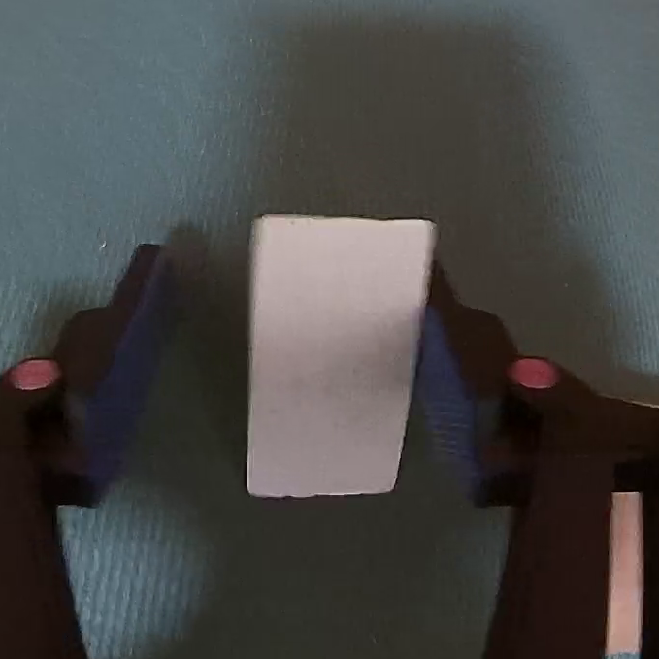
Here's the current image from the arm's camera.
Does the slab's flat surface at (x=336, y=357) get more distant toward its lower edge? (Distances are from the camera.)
Yes
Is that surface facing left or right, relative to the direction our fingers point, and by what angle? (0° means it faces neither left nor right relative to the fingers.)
2° right
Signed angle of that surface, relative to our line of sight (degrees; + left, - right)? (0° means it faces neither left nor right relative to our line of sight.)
-8
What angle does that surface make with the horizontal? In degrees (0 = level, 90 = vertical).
43°
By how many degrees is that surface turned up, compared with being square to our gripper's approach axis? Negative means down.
12
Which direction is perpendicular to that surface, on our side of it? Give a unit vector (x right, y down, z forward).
(0.11, 0.42, -0.90)
